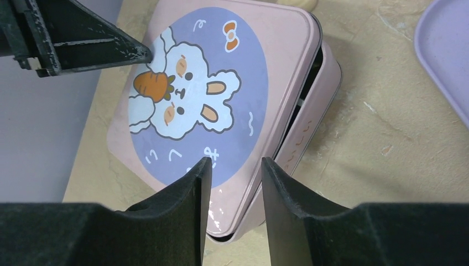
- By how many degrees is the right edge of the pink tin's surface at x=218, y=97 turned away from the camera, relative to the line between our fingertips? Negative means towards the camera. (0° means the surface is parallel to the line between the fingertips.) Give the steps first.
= Normal (right, down, forward): (-0.57, -0.06, -0.82)
Line between the fingertips: (1.00, 0.00, -0.02)
Result: -34
